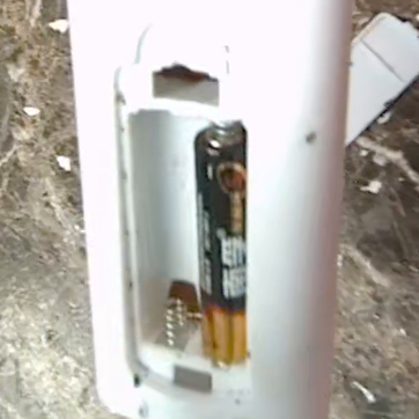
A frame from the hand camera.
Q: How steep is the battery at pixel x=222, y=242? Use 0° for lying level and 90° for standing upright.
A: 33 deg.
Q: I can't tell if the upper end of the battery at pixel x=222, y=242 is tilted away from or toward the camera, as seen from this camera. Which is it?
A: Toward.
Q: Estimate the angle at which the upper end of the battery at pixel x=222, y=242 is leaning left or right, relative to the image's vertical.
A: Left by 1 deg.
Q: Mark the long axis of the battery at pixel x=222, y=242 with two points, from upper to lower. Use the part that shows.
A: x=219, y=123 and x=225, y=365
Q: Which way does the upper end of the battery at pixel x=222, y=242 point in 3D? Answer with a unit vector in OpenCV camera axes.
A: (-0.03, -0.92, -0.39)
